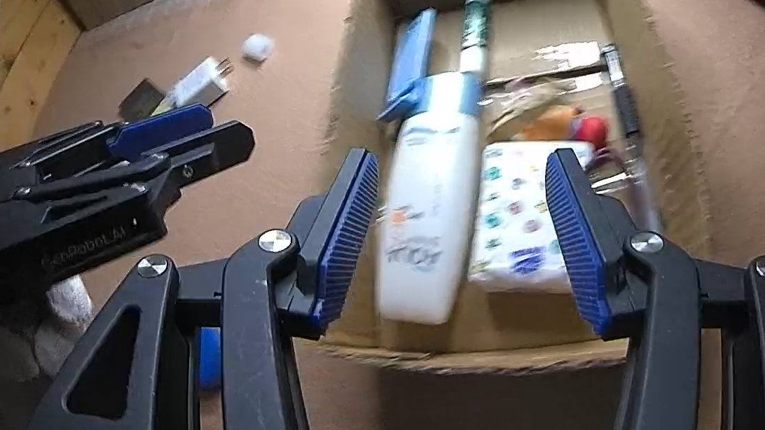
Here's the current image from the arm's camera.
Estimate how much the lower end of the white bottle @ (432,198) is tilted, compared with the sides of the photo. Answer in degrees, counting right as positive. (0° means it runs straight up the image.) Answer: -8
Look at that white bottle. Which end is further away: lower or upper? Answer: Upper.
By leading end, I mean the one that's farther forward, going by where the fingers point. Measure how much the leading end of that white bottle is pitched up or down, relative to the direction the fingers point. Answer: Up by 36°.
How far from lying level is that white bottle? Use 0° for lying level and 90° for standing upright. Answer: 1°.
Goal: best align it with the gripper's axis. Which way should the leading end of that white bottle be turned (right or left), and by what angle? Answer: Turn it left by 7°.
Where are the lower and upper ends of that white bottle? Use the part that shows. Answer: (414,323) and (450,71)
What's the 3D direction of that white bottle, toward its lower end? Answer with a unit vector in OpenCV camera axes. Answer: [-0.18, 0.95, -0.27]
